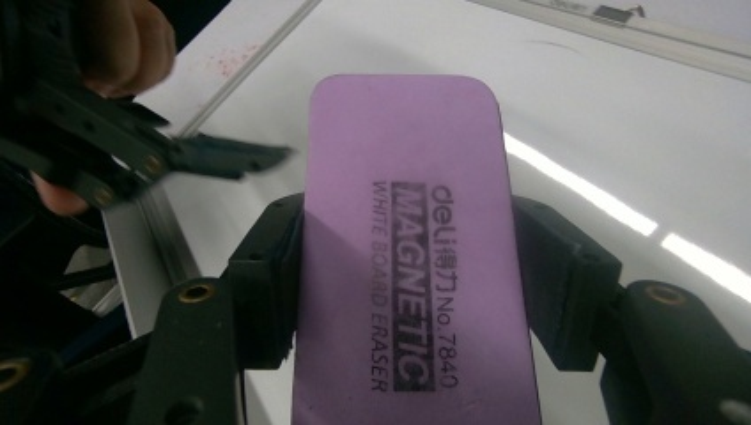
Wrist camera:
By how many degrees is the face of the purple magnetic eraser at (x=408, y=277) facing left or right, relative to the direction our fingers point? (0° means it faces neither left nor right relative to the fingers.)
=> 1° right
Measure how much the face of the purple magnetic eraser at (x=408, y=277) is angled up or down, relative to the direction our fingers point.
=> 33° up
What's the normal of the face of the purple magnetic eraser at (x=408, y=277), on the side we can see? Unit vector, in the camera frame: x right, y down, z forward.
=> x=0.02, y=-0.27, z=-0.96
